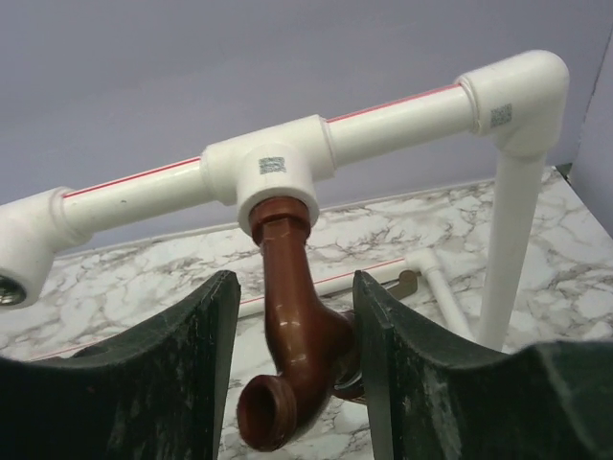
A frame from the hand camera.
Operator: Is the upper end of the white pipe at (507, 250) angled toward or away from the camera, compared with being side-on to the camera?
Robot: Toward the camera
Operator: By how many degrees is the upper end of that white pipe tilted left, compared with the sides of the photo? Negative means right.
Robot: -11
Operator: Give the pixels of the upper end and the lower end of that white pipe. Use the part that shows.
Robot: (525, 151) and (488, 347)
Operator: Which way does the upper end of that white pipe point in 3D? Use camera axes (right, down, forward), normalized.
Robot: (-0.26, -0.67, -0.70)
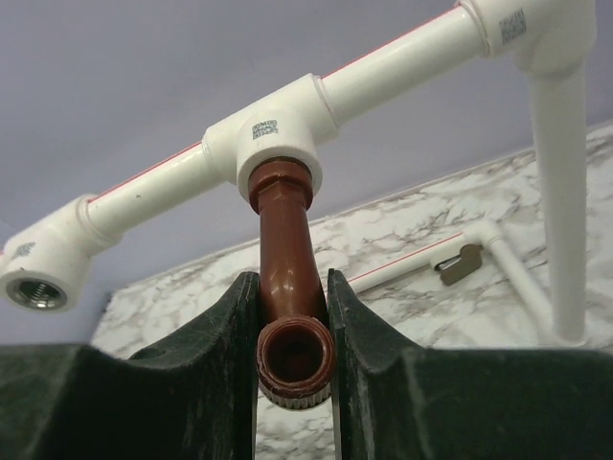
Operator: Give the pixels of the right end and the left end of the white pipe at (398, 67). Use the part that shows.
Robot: (478, 26) and (328, 102)
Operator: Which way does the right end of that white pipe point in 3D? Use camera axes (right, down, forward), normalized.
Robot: (0.89, -0.40, -0.21)
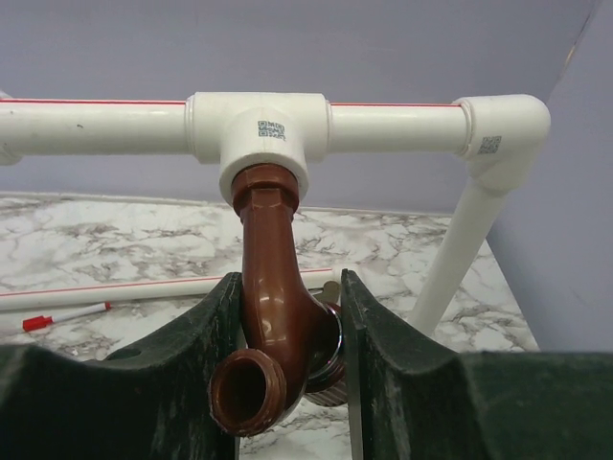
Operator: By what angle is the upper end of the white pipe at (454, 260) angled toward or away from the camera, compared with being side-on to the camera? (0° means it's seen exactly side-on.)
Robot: Toward the camera by 45 deg
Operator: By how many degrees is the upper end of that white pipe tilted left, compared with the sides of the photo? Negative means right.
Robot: -27
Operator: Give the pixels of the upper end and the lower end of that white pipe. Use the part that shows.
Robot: (490, 187) and (418, 330)
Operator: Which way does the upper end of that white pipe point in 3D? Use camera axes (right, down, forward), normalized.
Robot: (0.05, -0.71, -0.70)
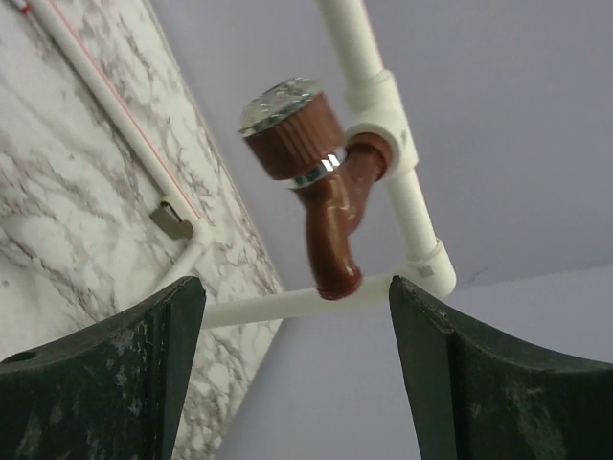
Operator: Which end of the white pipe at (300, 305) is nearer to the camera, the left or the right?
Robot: The right end
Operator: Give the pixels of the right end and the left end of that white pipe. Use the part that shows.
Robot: (397, 293) and (201, 317)
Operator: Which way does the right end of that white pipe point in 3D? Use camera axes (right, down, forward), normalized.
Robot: (0.87, -0.19, -0.45)
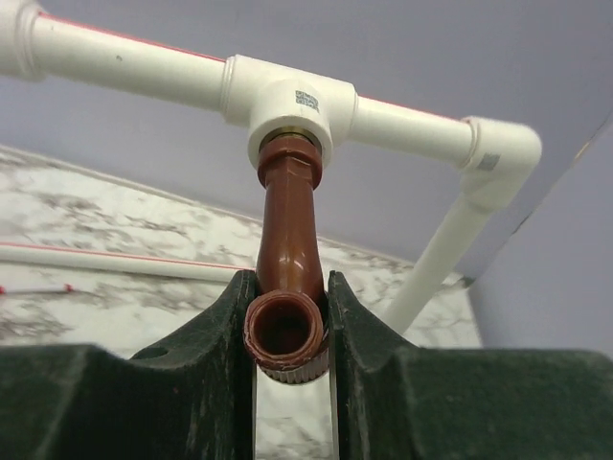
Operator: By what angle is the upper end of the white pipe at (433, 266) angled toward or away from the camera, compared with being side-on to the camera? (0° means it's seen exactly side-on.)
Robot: Toward the camera by 41 deg
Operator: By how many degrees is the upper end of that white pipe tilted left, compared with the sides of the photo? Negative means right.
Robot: -35
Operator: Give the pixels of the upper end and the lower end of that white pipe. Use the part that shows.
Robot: (476, 204) and (391, 327)
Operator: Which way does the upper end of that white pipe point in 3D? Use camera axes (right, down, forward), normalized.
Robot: (0.22, -0.71, -0.67)
